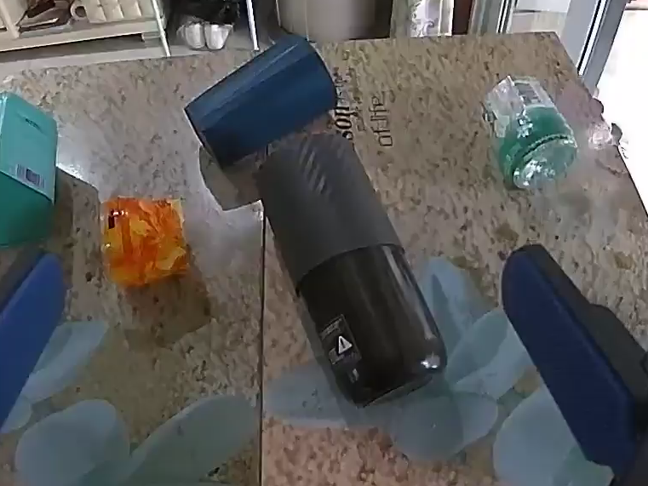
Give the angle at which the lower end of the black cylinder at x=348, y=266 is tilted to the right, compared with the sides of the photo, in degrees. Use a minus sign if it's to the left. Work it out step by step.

Ends: lower x=398, y=395; upper x=298, y=135
Result: 21

